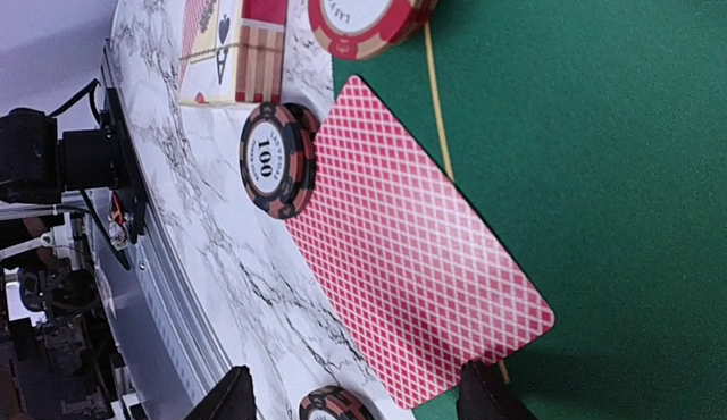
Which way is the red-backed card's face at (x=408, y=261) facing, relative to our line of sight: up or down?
Down
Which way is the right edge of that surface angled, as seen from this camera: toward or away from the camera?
Toward the camera
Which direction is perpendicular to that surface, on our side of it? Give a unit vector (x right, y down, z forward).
[-0.69, 0.14, -0.71]
